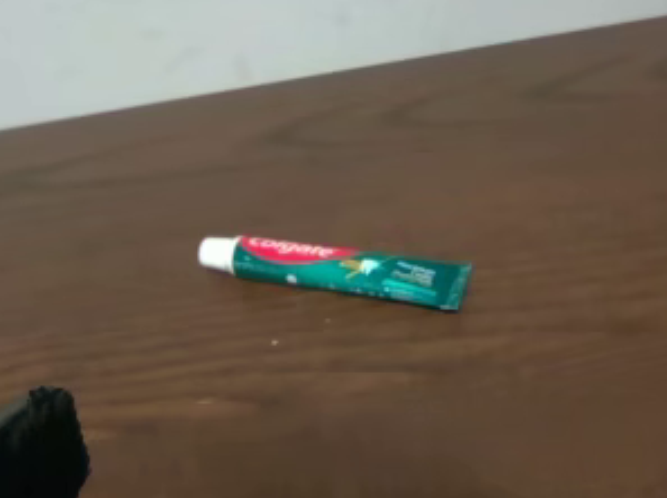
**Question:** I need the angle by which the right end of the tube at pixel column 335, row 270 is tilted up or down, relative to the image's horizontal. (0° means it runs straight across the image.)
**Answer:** 9° down.

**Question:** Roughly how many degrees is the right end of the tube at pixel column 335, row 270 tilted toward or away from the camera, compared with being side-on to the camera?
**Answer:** 22° toward.

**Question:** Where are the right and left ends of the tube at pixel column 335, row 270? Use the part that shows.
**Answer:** column 468, row 290 and column 199, row 248

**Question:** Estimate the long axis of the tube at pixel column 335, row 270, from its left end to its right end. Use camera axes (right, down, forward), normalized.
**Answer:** [0.92, 0.14, -0.36]

